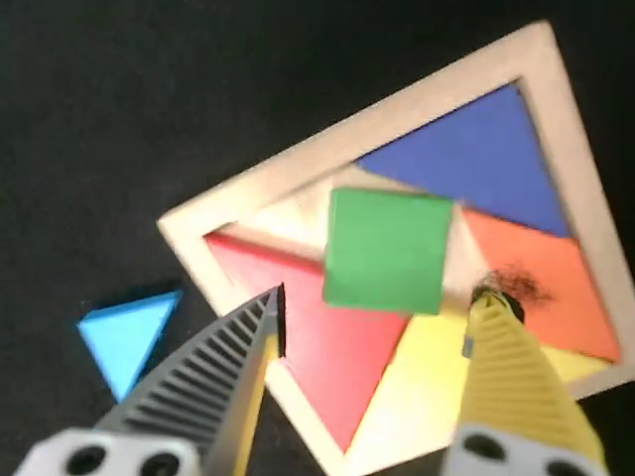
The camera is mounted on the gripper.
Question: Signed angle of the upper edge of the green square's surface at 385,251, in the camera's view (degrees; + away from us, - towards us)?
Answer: -19

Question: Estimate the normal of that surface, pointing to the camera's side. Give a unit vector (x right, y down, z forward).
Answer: (-0.02, 0.30, -0.95)

